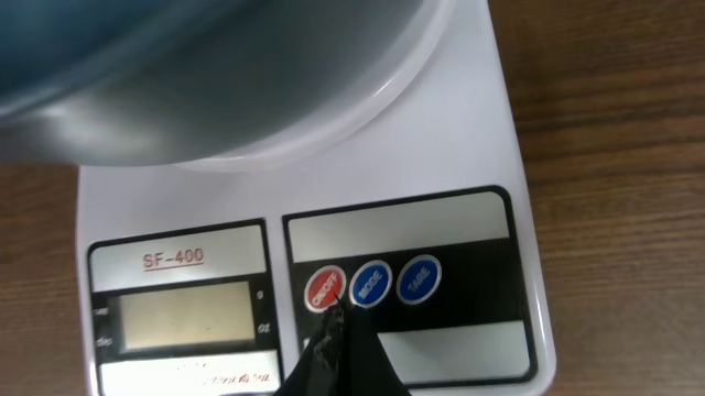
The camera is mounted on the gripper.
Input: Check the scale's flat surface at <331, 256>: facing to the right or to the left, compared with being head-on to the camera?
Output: Left
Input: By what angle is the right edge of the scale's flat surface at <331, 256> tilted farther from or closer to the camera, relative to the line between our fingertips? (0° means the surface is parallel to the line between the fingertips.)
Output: Closer by 10 degrees
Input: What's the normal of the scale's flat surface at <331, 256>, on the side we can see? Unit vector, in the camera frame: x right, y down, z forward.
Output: [-0.18, -0.07, -0.98]
